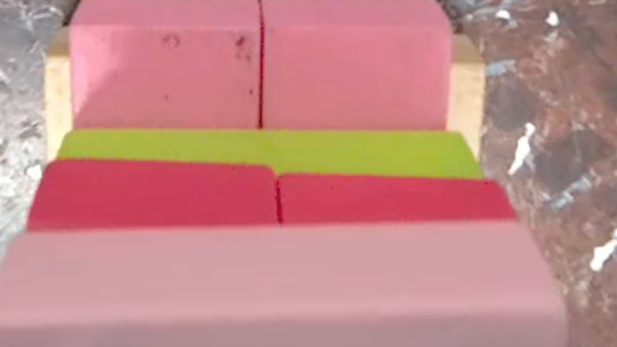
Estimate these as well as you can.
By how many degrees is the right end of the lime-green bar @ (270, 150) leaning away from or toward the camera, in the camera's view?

4 deg toward the camera

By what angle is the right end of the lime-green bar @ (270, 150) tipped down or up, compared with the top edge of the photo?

2 deg down

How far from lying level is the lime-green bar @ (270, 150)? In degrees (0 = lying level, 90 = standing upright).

7 deg

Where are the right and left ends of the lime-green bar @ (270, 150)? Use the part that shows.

(482, 158) and (58, 141)

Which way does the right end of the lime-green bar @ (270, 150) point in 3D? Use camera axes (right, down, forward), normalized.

(1.00, 0.03, -0.02)

